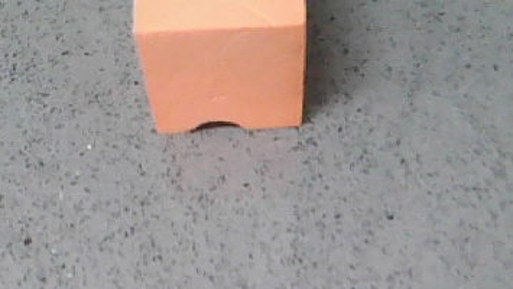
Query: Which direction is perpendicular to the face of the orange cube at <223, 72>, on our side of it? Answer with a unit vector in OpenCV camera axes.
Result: [0.03, 0.81, -0.58]
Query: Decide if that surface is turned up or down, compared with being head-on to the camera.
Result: down
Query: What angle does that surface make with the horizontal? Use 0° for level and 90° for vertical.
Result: 89 degrees
